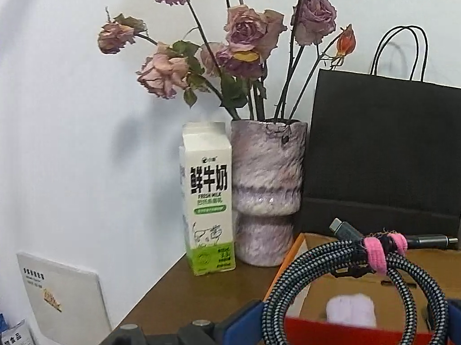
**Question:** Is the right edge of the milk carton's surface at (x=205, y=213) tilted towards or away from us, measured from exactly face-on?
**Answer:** Away

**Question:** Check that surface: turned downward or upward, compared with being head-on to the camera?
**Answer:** Down

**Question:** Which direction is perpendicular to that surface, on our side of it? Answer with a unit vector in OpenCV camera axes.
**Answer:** [0.26, 0.17, -0.95]

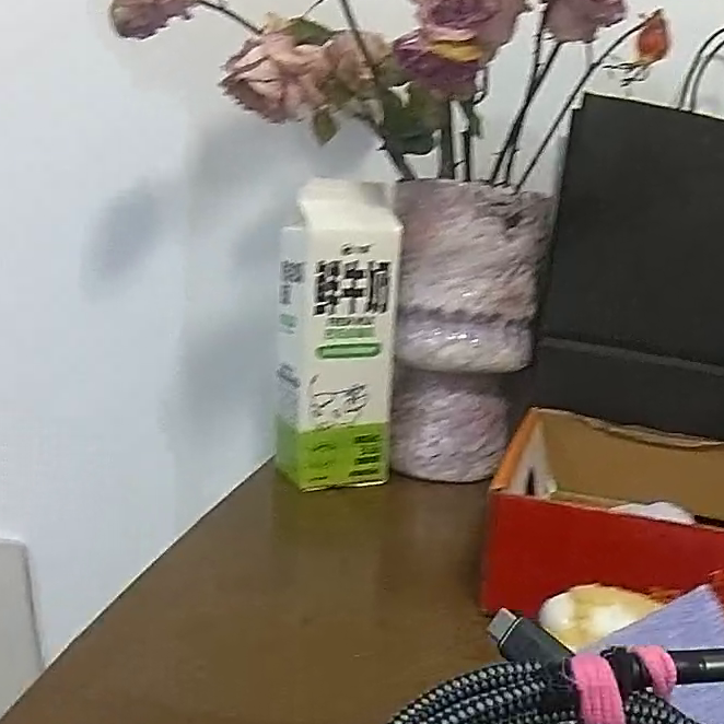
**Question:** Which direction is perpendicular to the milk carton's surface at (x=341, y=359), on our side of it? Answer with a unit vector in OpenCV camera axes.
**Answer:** [0.36, 0.16, -0.92]

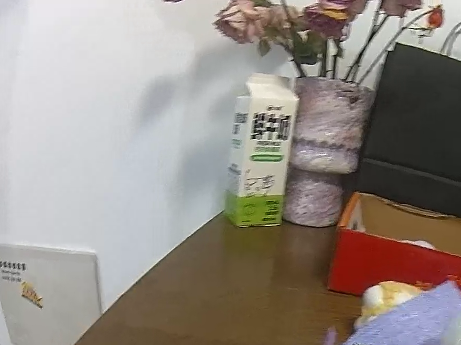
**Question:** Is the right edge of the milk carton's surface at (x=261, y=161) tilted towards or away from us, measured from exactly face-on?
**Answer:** Away

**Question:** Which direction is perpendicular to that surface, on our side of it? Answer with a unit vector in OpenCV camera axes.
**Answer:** [0.28, 0.17, -0.95]

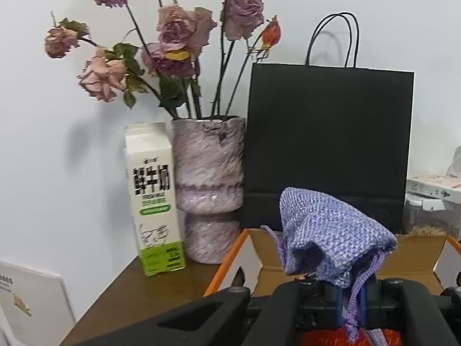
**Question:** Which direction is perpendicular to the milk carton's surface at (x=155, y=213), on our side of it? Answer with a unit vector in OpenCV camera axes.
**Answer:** [0.38, 0.16, -0.91]

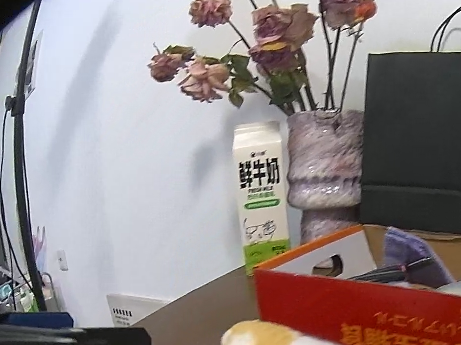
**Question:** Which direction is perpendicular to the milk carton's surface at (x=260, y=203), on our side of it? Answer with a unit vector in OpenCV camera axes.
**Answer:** [-0.11, -0.01, -0.99]

